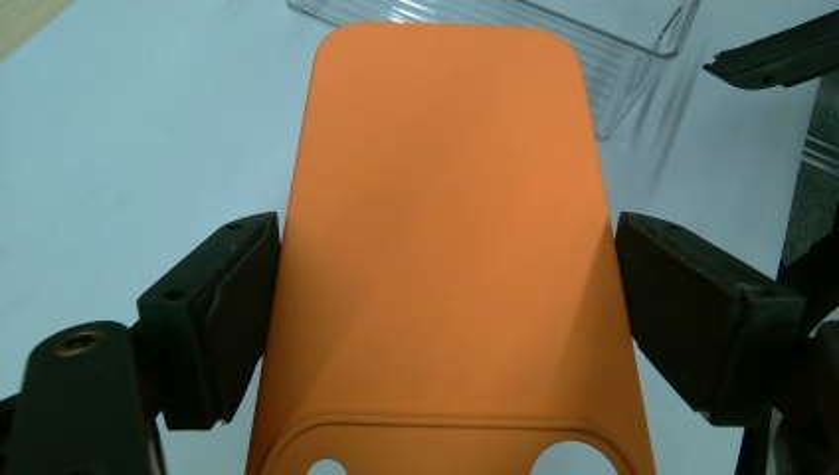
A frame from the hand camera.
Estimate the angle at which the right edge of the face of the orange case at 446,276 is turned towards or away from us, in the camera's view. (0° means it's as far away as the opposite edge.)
6° away
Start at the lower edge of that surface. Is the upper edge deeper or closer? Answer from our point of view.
deeper
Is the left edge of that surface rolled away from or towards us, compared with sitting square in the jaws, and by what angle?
2° towards
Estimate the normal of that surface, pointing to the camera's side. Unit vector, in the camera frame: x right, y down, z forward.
(0.04, -0.39, -0.92)
